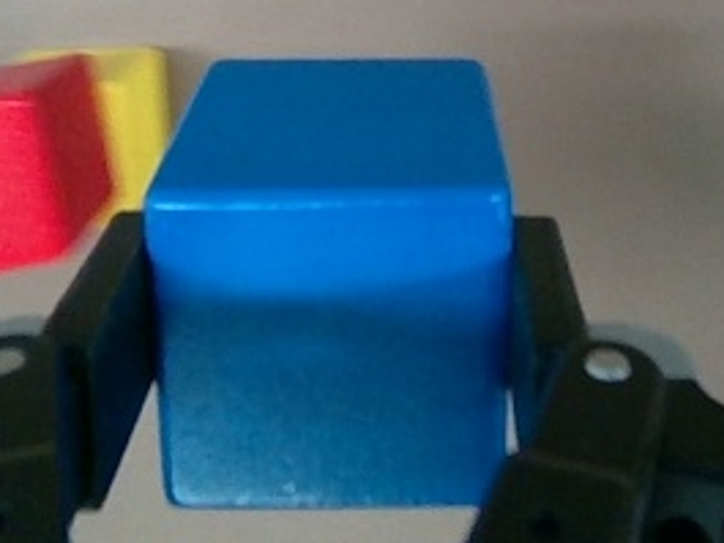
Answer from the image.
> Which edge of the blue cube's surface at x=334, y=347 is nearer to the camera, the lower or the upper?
upper
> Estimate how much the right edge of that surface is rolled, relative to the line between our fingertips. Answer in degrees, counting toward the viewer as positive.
-1
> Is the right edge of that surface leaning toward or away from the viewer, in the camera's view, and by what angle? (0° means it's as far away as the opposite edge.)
toward by 3°
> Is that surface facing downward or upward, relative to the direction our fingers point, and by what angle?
down by 1°
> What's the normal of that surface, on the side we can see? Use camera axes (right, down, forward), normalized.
[-0.02, 0.47, -0.88]
